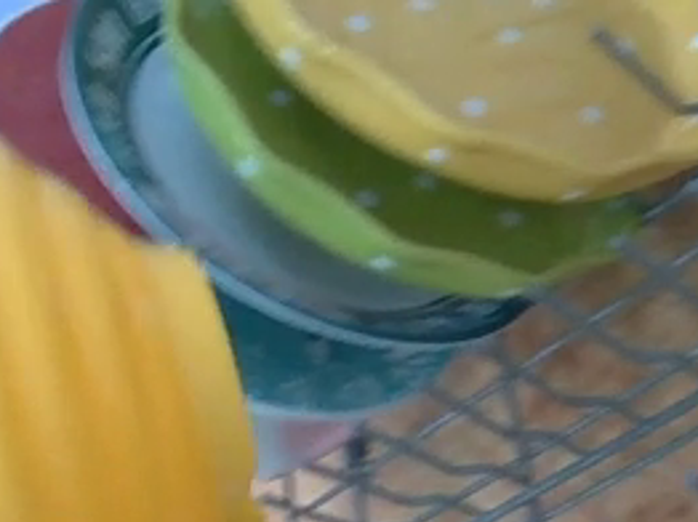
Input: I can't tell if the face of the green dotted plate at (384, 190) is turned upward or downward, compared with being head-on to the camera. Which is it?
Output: Upward
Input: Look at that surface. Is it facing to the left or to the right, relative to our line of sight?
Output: To the right
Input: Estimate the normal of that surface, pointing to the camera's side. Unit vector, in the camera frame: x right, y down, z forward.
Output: (0.36, -0.64, -0.68)
